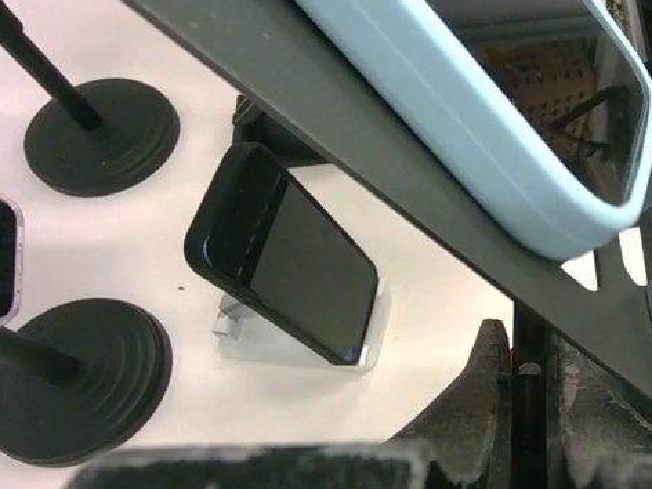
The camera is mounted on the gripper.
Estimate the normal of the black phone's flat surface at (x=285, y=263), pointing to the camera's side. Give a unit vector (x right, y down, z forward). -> (0.83, -0.03, -0.55)
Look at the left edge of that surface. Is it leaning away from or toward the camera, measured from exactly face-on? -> toward
